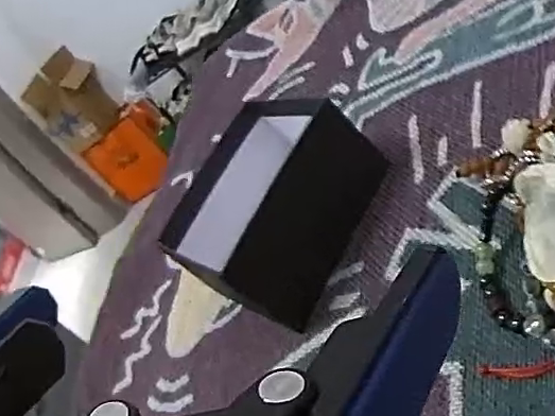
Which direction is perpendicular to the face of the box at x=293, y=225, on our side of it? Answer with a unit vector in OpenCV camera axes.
x=0.50, y=0.09, z=-0.86

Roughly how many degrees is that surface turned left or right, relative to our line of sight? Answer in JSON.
{"direction": "right", "degrees": 32}

